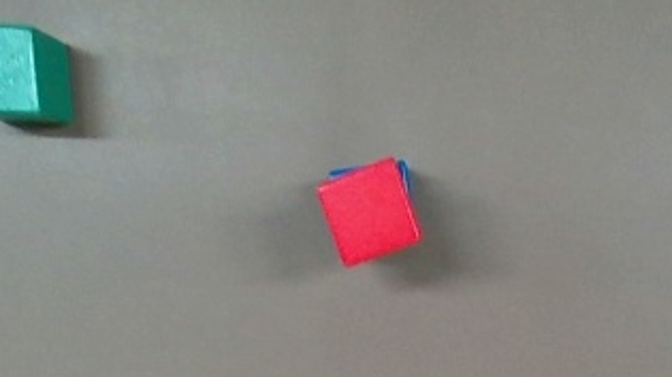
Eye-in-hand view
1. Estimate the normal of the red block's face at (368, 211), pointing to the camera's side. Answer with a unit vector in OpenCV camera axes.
x=-0.16, y=0.08, z=-0.98
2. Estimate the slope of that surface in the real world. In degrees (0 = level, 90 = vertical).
8 deg
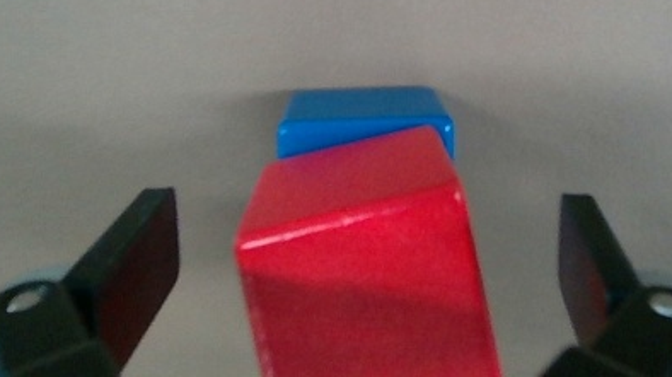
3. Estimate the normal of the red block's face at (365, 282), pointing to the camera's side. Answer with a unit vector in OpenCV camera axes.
x=-0.02, y=0.34, z=-0.94
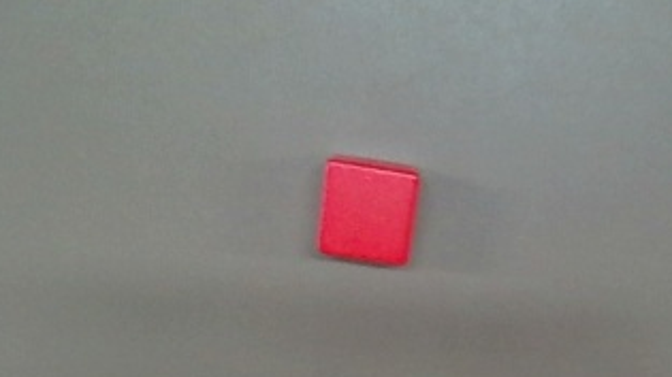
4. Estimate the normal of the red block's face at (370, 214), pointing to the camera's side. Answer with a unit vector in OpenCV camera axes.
x=-0.06, y=0.09, z=-0.99
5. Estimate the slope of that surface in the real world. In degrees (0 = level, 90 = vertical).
2 deg
